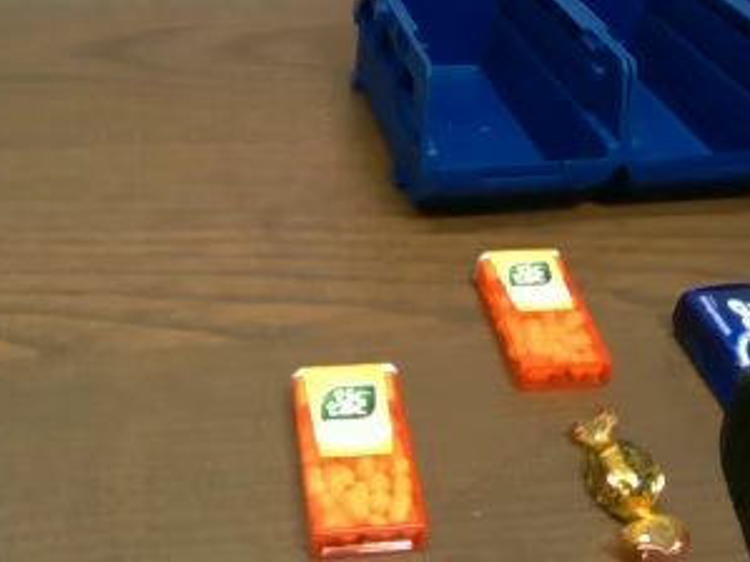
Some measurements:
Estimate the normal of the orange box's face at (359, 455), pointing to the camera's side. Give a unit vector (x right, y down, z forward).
[0.07, -0.67, -0.74]
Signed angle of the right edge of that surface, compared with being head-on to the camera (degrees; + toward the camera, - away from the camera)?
-4
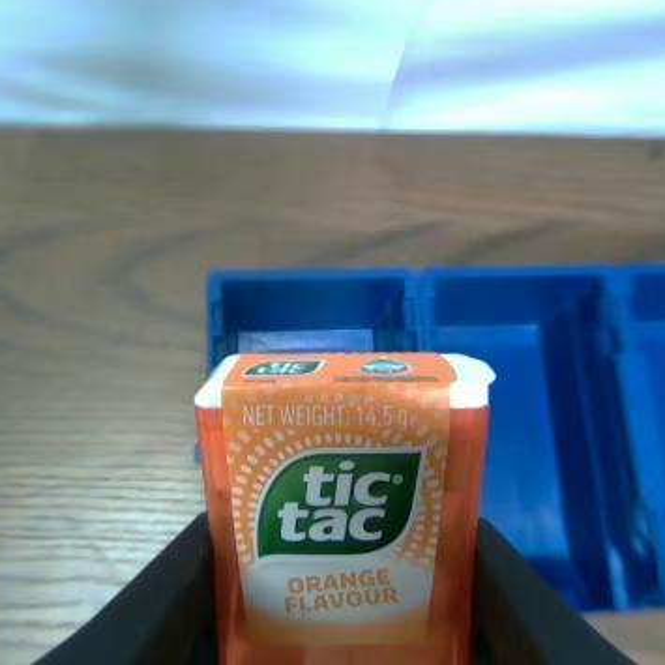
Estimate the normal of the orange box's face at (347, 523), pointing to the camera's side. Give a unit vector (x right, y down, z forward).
[-0.03, 0.18, -0.98]
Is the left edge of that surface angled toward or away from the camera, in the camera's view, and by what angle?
0 deg.
